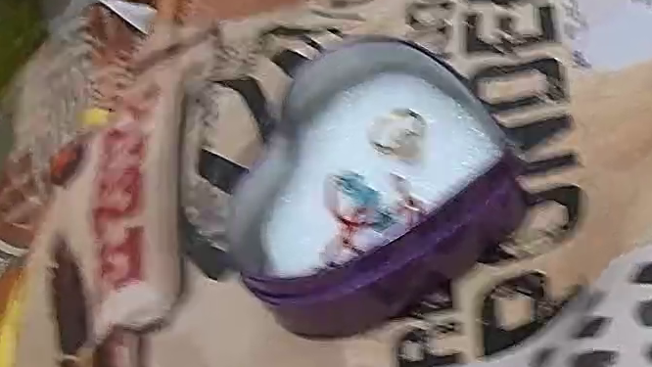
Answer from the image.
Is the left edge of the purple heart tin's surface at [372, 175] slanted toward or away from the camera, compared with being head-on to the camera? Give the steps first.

Normal (right, down, forward): x=-0.45, y=-0.60, z=-0.66
Result: away from the camera

